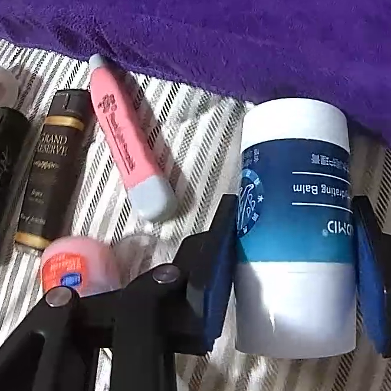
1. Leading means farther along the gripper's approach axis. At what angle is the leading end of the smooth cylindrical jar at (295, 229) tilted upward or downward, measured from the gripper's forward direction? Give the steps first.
Ends: upper (296, 98); lower (294, 358)
Axis, lower to upper (right, down, forward): x=0.11, y=-0.96, z=0.26
Fingers: x=0.25, y=-0.46, z=0.85
Result: 46° upward
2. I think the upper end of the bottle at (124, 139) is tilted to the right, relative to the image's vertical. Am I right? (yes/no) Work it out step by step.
Ends: upper (92, 56); lower (163, 220)
Result: no
